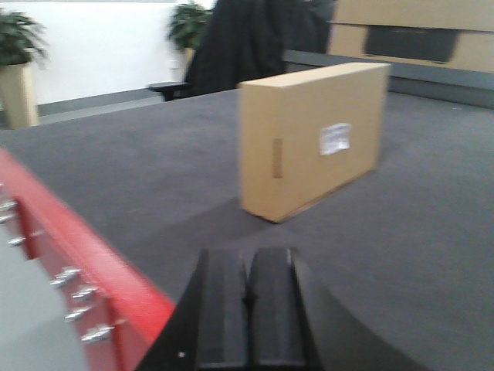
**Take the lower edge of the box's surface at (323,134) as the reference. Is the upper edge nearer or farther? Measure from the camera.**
Nearer

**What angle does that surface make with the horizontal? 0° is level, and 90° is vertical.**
88°

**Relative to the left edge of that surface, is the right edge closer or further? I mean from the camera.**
Further

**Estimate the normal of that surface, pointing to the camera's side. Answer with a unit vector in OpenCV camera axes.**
[0.73, 0.28, -0.63]

